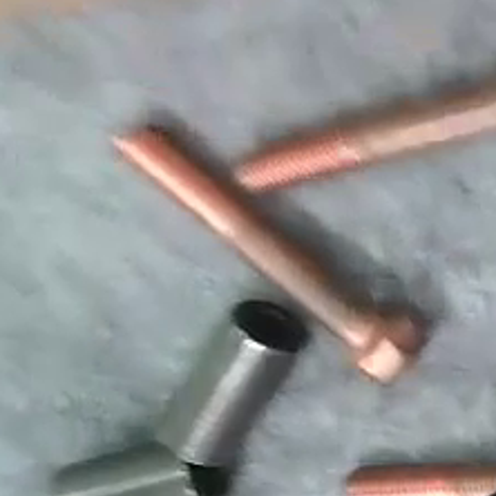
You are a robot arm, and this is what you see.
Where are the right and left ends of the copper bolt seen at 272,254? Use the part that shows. 405,366 and 124,129
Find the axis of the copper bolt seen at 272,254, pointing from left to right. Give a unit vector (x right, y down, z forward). (0.71, 0.65, -0.29)
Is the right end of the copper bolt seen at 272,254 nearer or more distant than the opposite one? nearer
